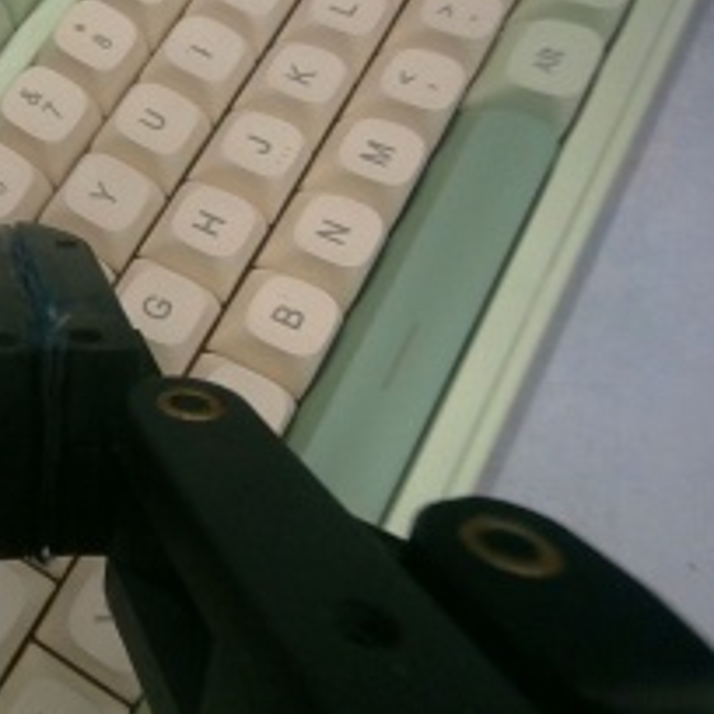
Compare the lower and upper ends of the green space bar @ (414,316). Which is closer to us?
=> Lower
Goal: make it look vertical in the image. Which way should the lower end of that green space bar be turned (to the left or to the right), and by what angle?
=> Turn it right by 28°
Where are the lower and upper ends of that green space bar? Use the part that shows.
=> (319,497) and (521,112)
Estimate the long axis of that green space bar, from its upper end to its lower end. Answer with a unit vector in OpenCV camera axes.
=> x=-0.39, y=0.79, z=-0.48
